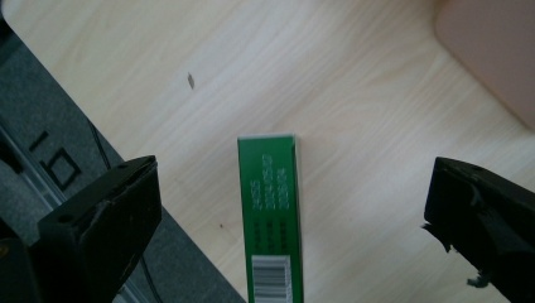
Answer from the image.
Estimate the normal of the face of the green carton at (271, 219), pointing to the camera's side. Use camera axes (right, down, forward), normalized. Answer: (-0.13, 0.05, -0.99)
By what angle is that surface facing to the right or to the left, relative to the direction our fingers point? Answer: Left by 8 degrees.
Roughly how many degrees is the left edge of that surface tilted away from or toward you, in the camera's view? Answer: Away by 7 degrees.
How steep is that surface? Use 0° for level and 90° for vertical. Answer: 1 degree.
